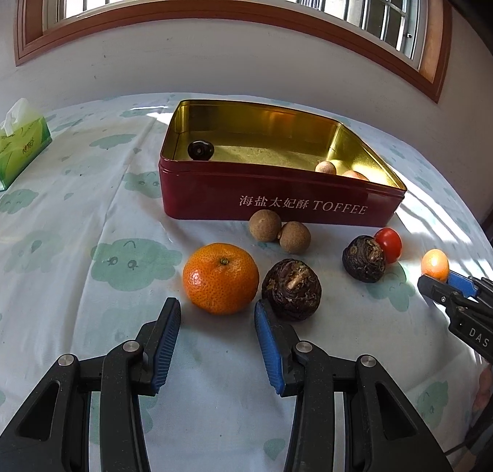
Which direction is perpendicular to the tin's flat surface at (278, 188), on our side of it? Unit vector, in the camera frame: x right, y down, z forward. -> (0.13, 0.73, -0.67)
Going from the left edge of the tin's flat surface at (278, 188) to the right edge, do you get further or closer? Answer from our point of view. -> Further
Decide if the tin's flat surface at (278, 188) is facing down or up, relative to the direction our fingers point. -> Down
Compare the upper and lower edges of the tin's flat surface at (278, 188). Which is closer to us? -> The upper edge
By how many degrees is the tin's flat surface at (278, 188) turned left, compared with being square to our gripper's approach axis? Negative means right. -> -3
